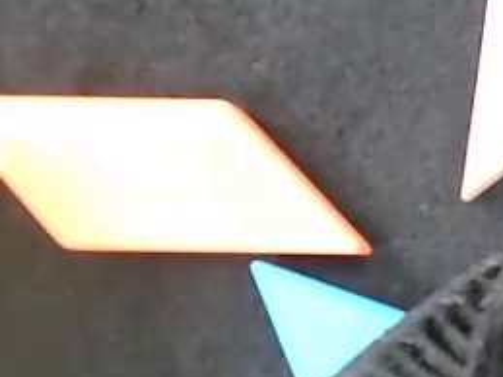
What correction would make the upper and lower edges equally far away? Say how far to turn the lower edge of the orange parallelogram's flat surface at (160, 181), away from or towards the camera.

turn it 5° away from the camera

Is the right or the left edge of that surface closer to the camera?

right

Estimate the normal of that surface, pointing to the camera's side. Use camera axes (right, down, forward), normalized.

[-0.37, -0.07, -0.93]

